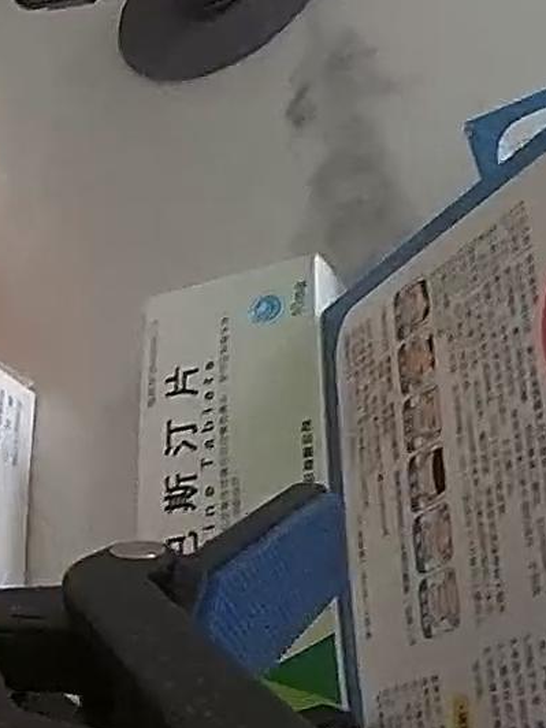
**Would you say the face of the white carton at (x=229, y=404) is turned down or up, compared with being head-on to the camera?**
Up

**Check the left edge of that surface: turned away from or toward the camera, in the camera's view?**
Away

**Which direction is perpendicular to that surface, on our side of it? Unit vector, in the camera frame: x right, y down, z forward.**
x=-0.47, y=-0.39, z=-0.79

